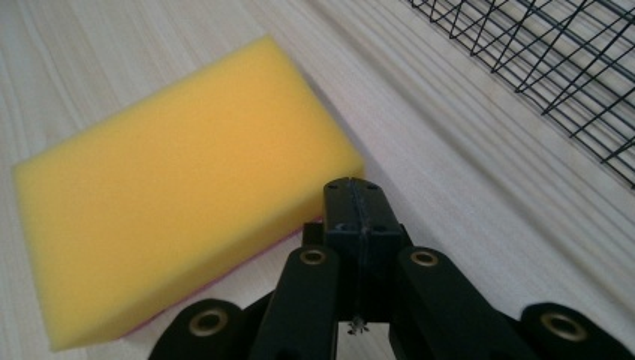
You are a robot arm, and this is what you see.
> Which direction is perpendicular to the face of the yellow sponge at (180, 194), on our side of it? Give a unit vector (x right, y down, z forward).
(-0.11, -0.35, -0.93)
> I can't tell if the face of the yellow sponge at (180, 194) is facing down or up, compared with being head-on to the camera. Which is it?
Up.
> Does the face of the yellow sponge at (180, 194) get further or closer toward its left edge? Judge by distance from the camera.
Further.
